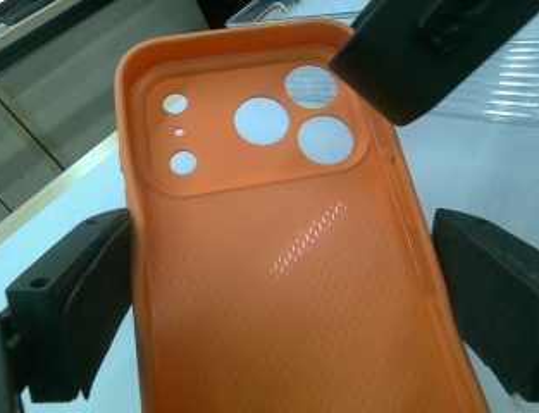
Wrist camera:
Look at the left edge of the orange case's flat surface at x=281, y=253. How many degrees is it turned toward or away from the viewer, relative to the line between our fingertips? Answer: 1 degree toward
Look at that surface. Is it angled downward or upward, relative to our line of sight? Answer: Up
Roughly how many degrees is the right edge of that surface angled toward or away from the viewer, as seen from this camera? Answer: 6 degrees away
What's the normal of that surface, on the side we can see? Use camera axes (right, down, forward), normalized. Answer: x=0.08, y=-0.32, z=-0.94
